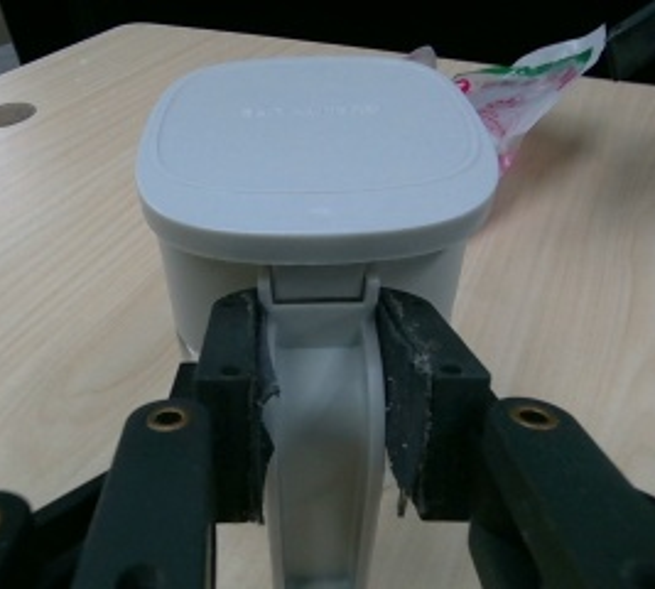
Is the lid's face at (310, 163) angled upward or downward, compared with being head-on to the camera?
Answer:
upward
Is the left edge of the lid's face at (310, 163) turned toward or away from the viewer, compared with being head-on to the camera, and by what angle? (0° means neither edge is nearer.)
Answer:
toward the viewer by 1°
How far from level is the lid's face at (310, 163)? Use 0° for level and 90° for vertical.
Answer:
8°
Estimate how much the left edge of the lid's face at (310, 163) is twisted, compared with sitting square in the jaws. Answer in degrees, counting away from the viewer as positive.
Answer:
2
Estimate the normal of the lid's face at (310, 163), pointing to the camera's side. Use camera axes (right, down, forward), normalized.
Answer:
x=0.04, y=-0.65, z=-0.76
